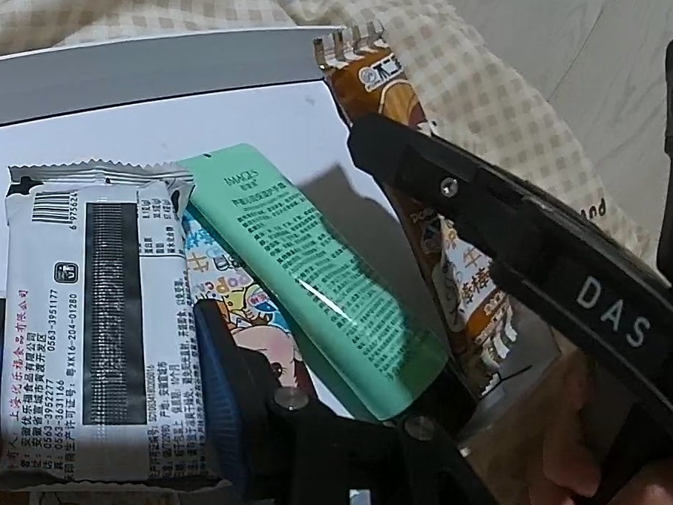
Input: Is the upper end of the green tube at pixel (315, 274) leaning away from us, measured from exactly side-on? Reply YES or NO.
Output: YES
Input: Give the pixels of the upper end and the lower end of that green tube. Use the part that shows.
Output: (198, 144) and (421, 410)
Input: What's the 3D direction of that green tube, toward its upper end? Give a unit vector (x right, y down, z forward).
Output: x=-0.66, y=-0.71, z=0.24
